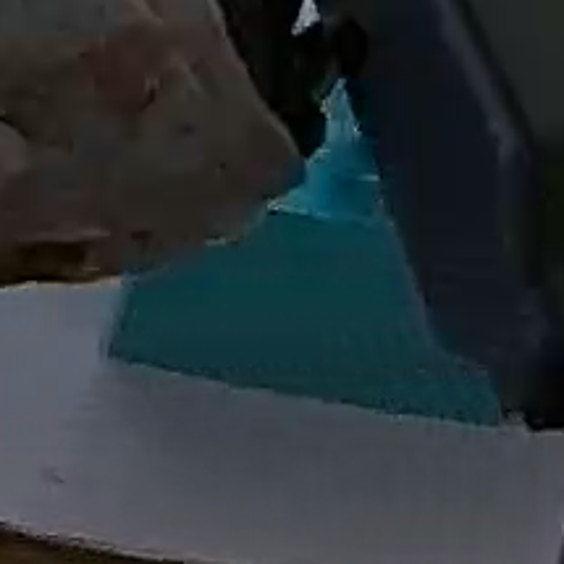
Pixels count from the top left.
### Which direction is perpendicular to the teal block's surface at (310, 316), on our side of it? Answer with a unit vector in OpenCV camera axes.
x=-0.14, y=0.79, z=-0.59

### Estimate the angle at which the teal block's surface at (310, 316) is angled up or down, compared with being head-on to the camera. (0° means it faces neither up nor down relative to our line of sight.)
54 degrees down

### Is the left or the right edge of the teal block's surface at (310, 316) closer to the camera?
right

